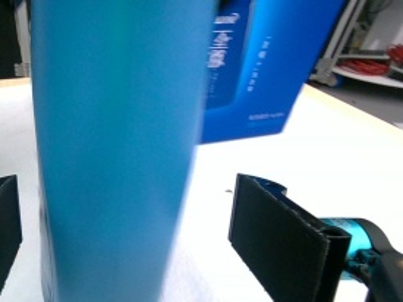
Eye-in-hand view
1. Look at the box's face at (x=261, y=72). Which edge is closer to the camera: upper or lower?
upper
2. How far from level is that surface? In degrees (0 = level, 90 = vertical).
87°
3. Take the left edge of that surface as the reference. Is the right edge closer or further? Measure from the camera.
further
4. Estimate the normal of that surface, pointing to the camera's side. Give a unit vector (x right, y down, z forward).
[0.48, 0.57, -0.67]
